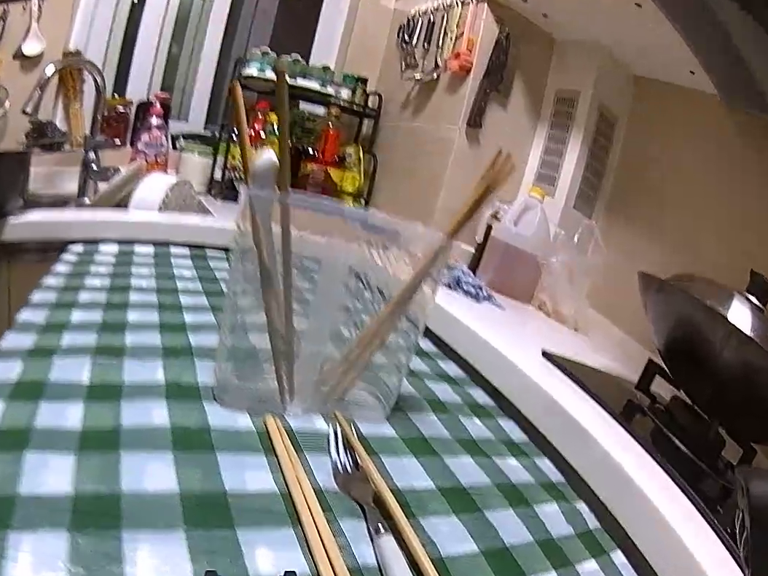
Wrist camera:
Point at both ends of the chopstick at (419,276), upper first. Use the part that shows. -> (509,155) and (325,400)
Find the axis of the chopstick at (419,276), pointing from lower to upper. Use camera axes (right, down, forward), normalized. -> x=0.59, y=-0.80, z=-0.07
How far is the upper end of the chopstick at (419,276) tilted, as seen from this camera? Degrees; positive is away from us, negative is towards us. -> 0
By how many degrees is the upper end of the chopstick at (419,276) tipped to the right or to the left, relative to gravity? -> to the right by 18°
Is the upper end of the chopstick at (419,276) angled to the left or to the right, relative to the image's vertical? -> to the right
